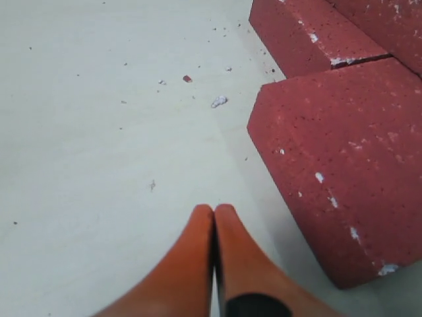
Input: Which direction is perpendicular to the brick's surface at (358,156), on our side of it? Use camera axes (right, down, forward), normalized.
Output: [0.13, -0.53, -0.84]
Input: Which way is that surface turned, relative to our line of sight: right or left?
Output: right
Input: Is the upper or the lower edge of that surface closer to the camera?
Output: lower
